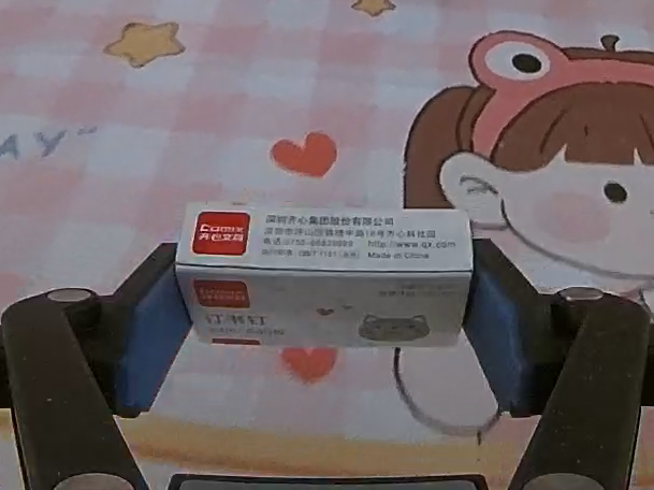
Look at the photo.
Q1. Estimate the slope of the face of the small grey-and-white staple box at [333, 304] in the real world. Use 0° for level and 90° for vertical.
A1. 89°

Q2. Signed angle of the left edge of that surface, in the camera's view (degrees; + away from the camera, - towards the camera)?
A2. 4

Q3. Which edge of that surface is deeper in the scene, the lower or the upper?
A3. lower

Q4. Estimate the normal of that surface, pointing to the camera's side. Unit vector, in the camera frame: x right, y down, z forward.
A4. [-0.05, 0.75, -0.66]

